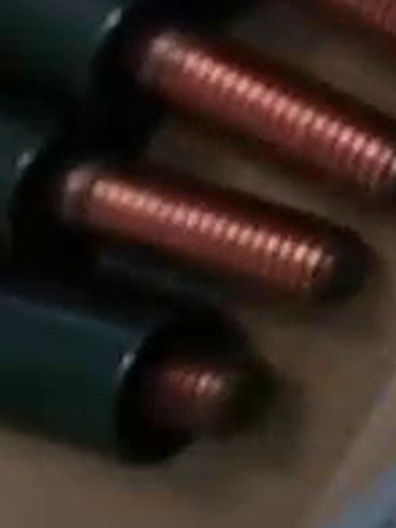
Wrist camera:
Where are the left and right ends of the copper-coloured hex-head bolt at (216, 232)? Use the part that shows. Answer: (57, 183) and (363, 276)
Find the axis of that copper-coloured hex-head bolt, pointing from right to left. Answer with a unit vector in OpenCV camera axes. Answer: (-0.91, -0.33, 0.26)
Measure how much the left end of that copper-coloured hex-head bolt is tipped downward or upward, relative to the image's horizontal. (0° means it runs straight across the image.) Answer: 17 deg up
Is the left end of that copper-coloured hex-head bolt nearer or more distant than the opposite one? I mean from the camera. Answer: more distant
